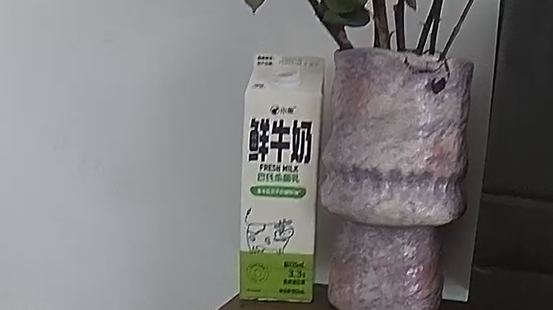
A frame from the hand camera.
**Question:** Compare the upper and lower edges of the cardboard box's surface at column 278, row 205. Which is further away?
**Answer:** The lower edge

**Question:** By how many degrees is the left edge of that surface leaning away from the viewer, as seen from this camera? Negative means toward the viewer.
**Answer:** 7

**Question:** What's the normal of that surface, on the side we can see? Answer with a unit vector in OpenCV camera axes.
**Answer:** x=-0.13, y=0.09, z=-0.99

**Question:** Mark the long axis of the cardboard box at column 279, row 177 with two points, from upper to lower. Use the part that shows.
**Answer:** column 288, row 56 and column 275, row 300

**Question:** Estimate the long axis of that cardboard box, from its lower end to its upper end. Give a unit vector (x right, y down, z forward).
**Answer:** x=0.05, y=-0.99, z=-0.09

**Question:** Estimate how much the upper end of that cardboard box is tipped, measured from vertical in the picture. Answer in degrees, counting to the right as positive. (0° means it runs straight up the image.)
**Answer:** 3

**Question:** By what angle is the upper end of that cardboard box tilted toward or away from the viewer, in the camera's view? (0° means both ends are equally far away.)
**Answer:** Toward the viewer by 7°

